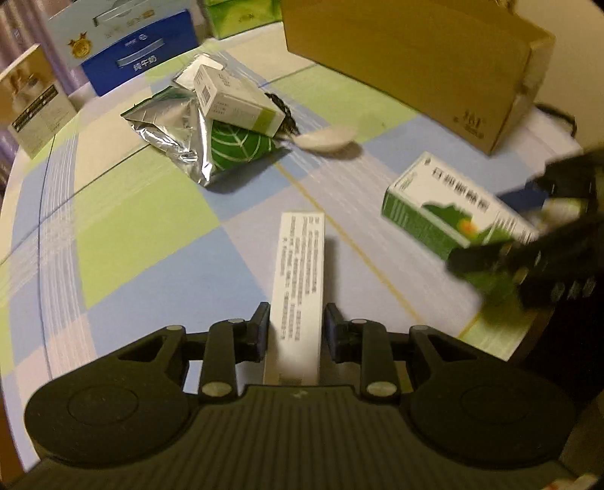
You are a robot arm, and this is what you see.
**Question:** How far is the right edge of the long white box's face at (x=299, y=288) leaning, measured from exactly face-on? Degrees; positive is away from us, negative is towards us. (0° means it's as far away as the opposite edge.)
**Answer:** -2

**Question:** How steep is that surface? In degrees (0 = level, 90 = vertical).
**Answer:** 4 degrees

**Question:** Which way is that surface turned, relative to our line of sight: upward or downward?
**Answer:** upward

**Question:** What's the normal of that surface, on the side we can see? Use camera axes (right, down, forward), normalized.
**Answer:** x=-0.02, y=-0.50, z=-0.87

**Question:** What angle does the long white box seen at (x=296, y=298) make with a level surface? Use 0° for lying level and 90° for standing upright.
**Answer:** 1 degree

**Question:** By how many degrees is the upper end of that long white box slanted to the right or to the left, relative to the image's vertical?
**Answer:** 3 degrees to the right

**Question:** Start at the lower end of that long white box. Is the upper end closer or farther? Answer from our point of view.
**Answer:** farther

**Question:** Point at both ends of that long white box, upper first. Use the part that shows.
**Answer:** (x=301, y=211) and (x=291, y=385)

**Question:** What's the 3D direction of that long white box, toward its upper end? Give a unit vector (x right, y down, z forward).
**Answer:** x=0.04, y=-0.87, z=0.49

